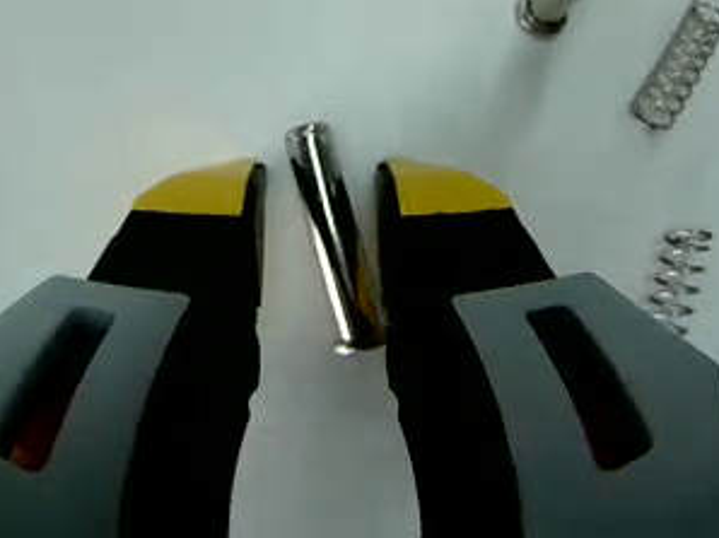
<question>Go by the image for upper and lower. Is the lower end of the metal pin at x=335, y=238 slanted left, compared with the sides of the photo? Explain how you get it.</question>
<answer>Ends: lower x=368, y=349; upper x=304, y=124
Result: no</answer>
